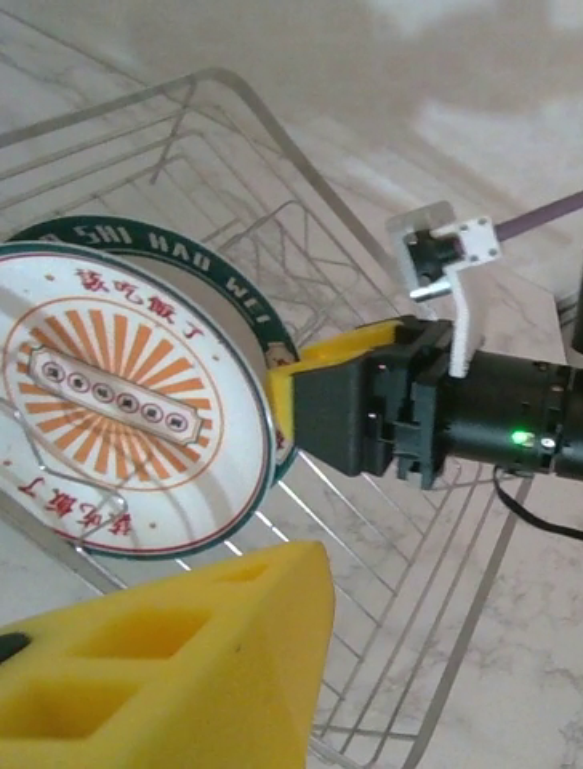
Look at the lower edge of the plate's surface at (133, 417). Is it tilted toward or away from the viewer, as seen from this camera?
Away

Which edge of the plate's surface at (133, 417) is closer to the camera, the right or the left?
Right

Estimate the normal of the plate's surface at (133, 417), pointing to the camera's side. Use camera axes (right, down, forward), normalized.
x=-0.34, y=0.43, z=-0.84

